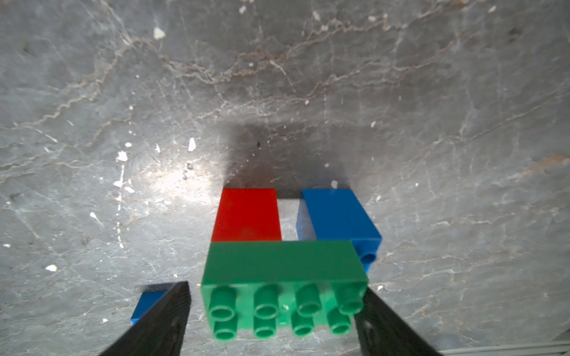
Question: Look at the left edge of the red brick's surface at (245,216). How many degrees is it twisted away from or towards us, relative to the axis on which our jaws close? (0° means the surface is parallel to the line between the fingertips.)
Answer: Towards us by 4°

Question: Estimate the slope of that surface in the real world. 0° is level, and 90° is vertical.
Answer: 88°

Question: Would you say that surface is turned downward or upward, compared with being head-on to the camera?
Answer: Upward

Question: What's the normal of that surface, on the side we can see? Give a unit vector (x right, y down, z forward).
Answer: x=0.09, y=-0.83, z=-0.55

